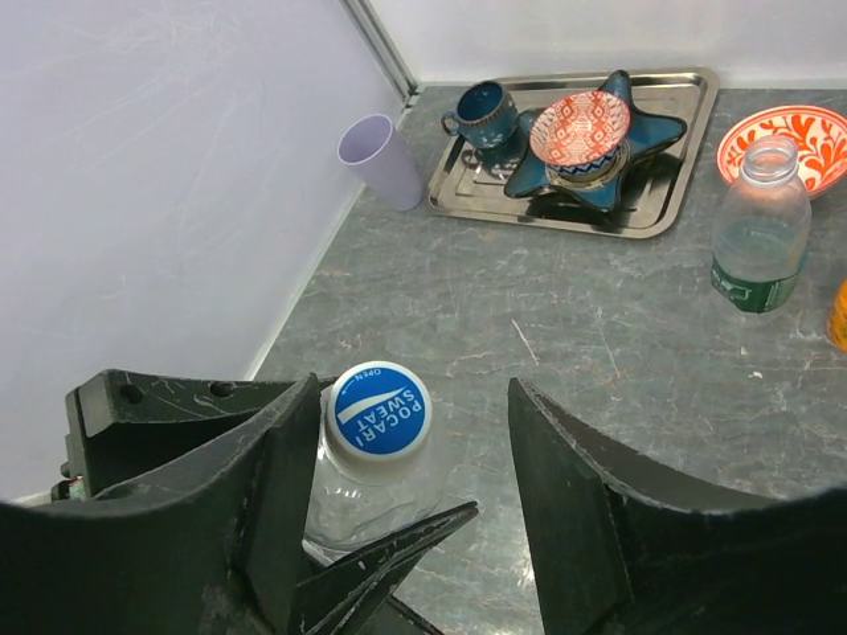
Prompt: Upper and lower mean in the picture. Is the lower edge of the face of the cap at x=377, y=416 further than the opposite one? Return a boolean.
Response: False

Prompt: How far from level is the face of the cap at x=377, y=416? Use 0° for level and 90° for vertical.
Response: 35 deg.

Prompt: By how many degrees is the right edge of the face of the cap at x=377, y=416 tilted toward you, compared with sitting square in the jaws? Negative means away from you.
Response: -8

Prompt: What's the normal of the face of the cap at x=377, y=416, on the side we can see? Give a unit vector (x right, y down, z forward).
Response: [0.15, -0.37, -0.92]

